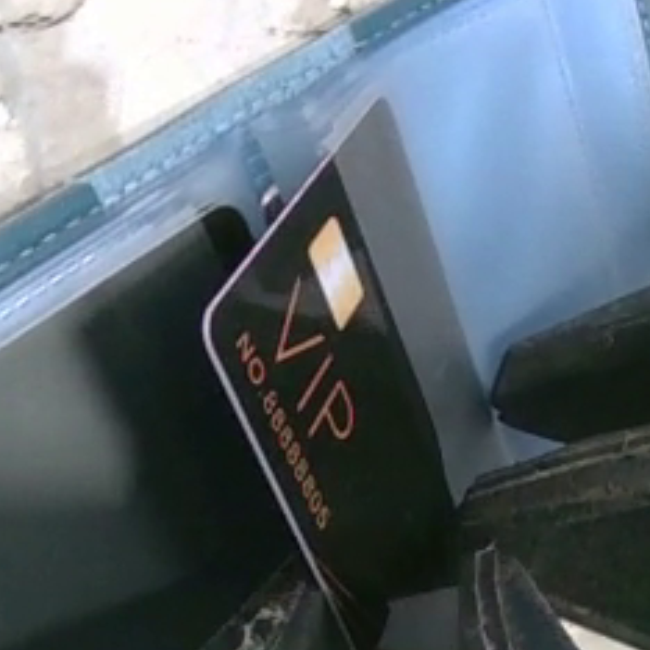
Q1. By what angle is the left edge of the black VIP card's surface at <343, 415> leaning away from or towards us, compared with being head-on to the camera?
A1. 59 degrees towards

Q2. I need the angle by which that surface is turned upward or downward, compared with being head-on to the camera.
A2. 1 degree up

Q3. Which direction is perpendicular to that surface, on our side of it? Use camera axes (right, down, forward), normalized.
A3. [0.85, -0.04, -0.52]

